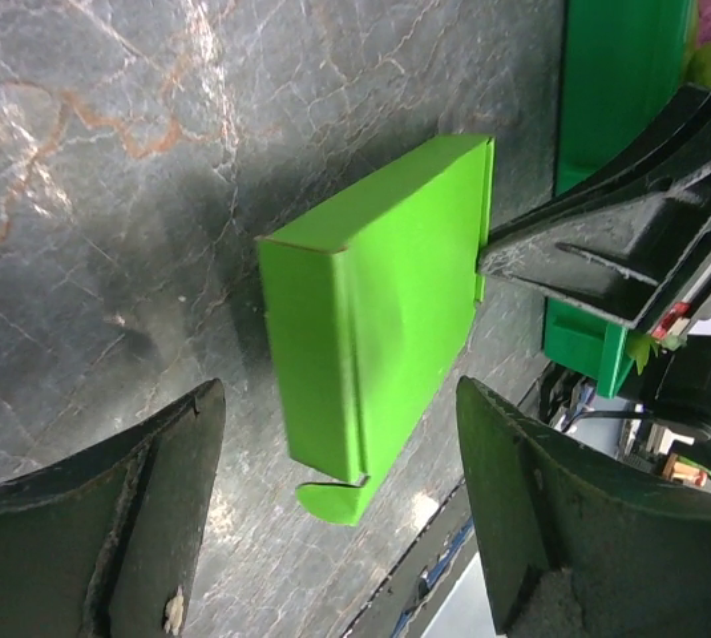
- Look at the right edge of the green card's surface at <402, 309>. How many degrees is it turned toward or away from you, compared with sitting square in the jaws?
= Away from me by 60 deg
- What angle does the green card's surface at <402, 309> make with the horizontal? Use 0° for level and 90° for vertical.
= 12 deg
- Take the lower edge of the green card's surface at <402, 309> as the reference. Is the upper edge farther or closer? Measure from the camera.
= Closer
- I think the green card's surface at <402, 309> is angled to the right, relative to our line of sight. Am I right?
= Yes
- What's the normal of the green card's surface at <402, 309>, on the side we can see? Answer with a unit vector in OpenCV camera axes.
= (0.88, 0.19, -0.44)
